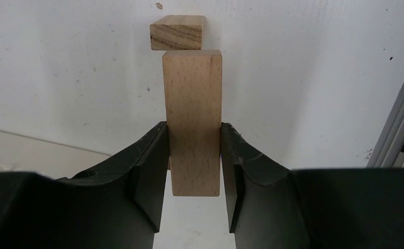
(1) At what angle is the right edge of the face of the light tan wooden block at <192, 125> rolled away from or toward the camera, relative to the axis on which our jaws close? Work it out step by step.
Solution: Normal (right, down, forward): [-0.02, 0.45, -0.89]
Line between the fingertips: [1.00, -0.01, -0.01]
Result: 1 degree toward.
